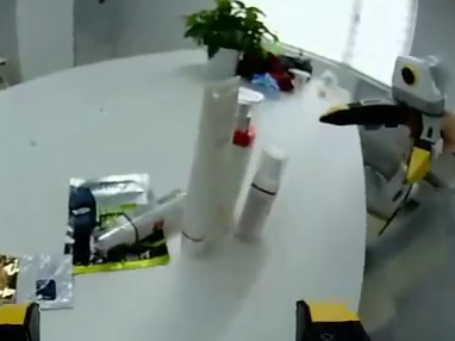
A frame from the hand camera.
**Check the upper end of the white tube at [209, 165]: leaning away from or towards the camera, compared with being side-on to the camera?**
towards

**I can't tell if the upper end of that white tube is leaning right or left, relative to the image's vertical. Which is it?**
right

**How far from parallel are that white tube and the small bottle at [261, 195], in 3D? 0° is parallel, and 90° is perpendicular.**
4°

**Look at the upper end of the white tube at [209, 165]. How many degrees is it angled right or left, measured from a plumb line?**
1° left

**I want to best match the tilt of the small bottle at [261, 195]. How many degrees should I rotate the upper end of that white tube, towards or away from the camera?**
turn it 4° away from the camera

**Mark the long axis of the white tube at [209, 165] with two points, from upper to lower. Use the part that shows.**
[223, 75] and [191, 256]

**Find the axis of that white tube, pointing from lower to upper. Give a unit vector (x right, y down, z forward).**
(0.19, -0.81, -0.55)

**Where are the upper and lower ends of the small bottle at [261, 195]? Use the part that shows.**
[277, 149] and [244, 240]

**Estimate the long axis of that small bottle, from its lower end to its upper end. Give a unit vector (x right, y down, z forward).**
(0.21, -0.85, -0.49)

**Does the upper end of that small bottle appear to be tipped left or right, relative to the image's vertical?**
right

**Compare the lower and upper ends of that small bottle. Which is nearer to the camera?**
upper

